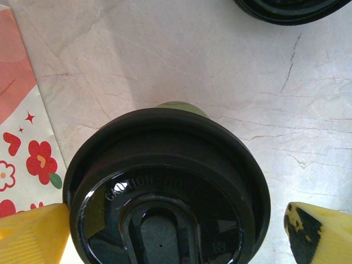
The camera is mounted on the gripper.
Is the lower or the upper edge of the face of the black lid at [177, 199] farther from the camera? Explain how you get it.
Normal (right, down, forward): [-0.03, 0.27, -0.96]
Result: the lower edge
